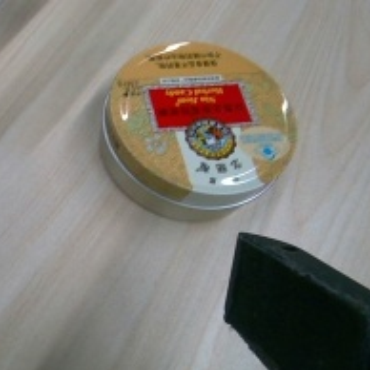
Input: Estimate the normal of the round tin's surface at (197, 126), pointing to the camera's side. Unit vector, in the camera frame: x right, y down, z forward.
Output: x=0.35, y=-0.47, z=-0.81
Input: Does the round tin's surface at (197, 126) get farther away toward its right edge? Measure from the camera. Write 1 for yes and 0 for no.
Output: 1
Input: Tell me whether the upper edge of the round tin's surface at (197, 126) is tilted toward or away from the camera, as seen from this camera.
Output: away from the camera
